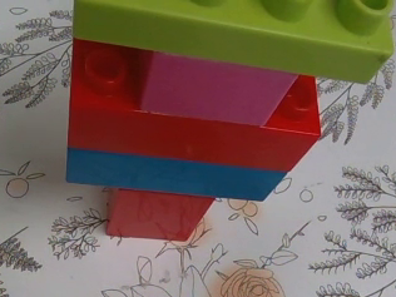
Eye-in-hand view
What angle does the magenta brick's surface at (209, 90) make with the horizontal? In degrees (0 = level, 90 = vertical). 86°
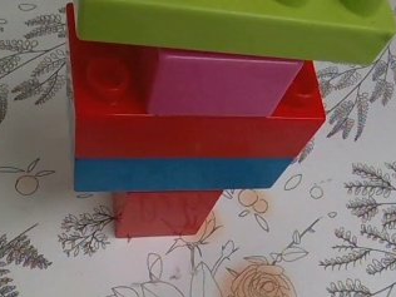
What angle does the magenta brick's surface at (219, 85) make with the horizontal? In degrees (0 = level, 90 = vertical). 86°
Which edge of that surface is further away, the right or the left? the right edge
